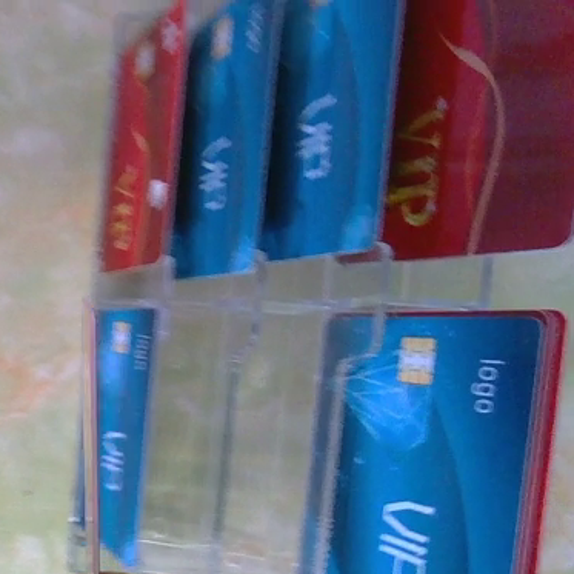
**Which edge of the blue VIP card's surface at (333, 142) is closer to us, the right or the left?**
right

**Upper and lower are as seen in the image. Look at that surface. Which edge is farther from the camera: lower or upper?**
upper

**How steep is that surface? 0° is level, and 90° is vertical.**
58 degrees

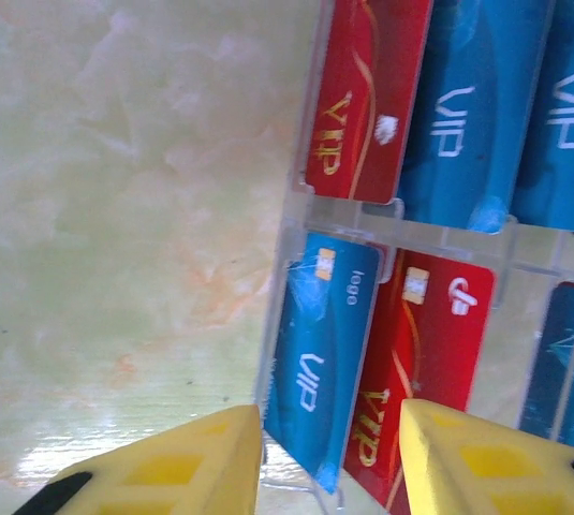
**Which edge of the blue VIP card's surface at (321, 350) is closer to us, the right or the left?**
right

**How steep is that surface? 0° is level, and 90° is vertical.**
56 degrees

